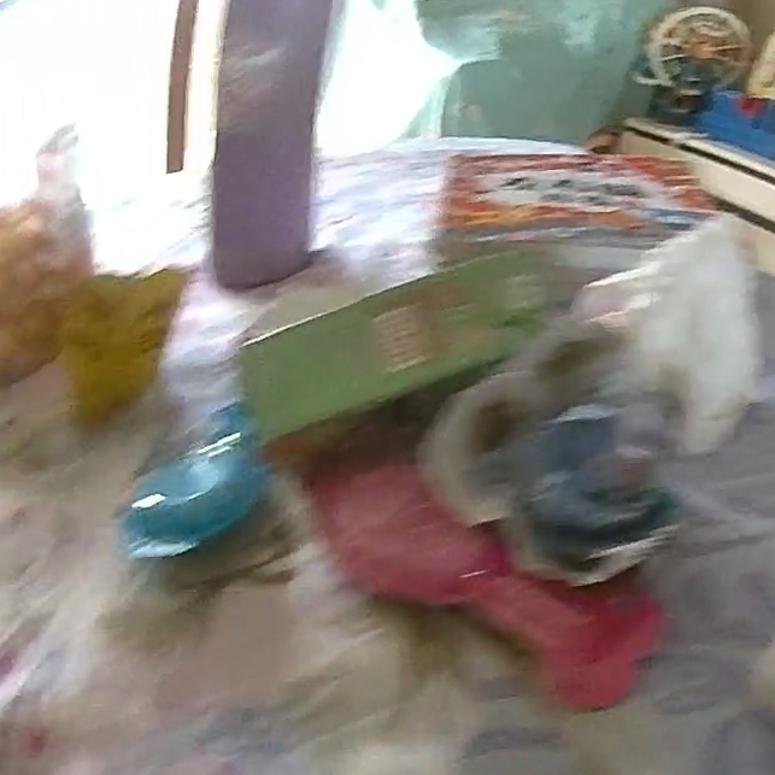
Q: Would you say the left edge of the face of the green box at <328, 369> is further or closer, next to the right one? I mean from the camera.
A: Further
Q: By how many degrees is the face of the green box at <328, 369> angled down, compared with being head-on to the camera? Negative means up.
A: -28
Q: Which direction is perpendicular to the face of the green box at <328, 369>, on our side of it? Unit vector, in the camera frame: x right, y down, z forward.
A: x=-0.08, y=-0.44, z=-0.89
